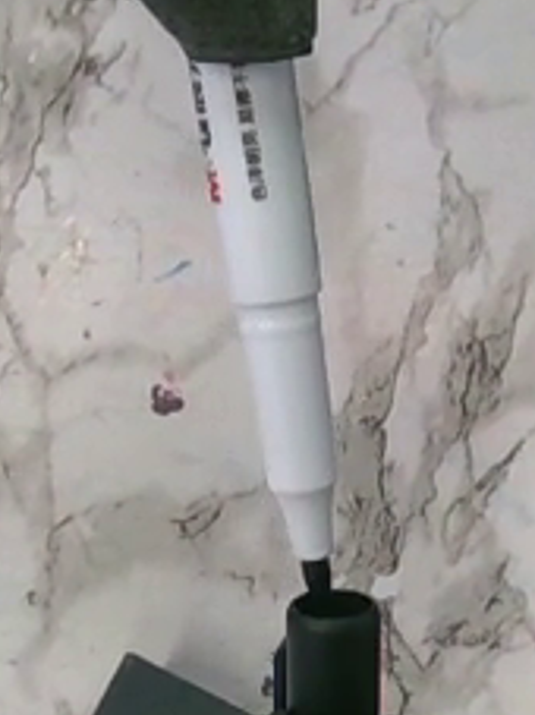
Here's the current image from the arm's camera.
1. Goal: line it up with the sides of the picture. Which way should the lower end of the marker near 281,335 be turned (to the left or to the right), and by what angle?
turn it left by 8 degrees
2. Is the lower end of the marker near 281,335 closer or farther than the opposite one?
farther
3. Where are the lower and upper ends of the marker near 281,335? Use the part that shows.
319,590 and 241,58
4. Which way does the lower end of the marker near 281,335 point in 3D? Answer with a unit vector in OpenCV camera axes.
x=0.14, y=0.96, z=0.25
